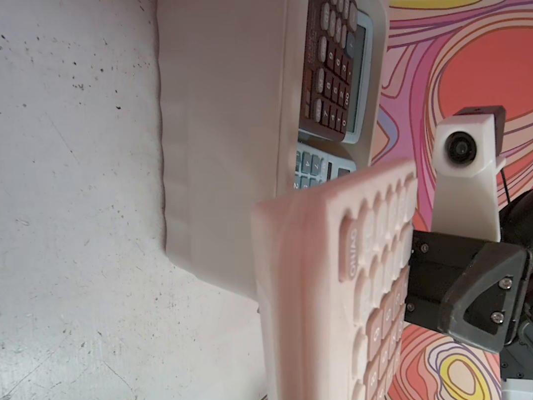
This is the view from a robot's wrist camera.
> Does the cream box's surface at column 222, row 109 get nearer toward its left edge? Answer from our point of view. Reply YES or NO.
NO
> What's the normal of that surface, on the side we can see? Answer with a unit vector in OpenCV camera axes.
(-0.67, 0.00, -0.74)
